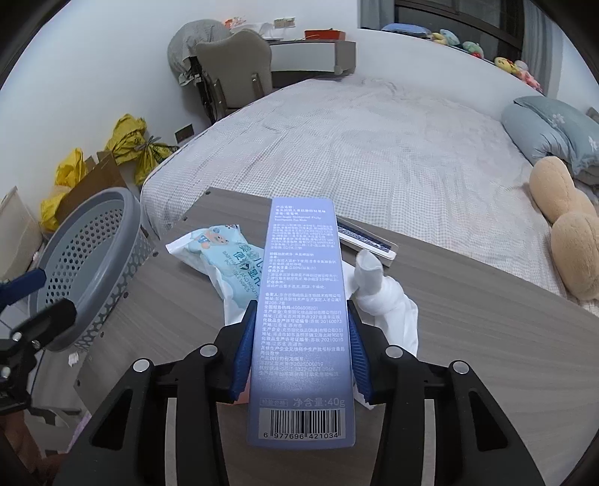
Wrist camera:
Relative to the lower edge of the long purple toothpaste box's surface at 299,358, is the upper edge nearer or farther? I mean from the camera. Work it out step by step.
Normal (right, down, forward): [0.00, -0.68, -0.73]
Result: Farther.

